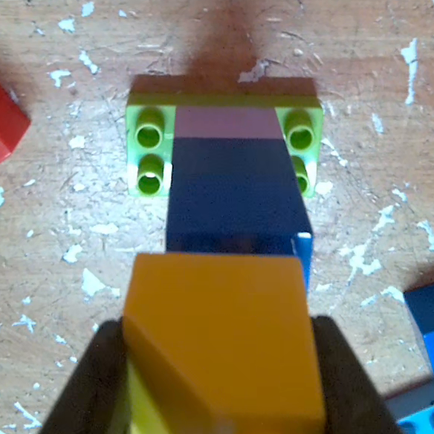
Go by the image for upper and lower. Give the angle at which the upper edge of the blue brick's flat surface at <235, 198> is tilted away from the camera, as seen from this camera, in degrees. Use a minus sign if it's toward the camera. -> 57
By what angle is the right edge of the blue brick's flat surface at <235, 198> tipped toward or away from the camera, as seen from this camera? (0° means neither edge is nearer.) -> Away by 4 degrees.
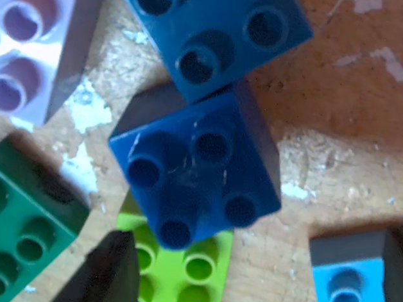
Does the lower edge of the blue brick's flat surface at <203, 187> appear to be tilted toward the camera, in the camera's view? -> Nope.
